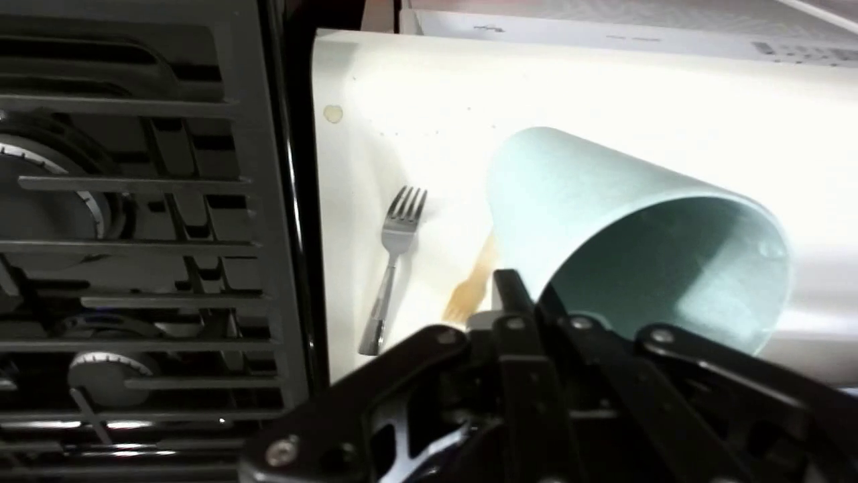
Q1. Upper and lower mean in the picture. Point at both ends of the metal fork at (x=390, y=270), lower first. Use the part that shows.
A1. (x=367, y=356) and (x=412, y=186)

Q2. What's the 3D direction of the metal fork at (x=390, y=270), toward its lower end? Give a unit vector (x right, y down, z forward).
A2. [-0.24, 0.76, 0.60]

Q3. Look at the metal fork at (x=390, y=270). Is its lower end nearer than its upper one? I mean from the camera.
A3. no

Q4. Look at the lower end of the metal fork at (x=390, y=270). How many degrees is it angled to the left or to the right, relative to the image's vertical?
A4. 15 degrees left

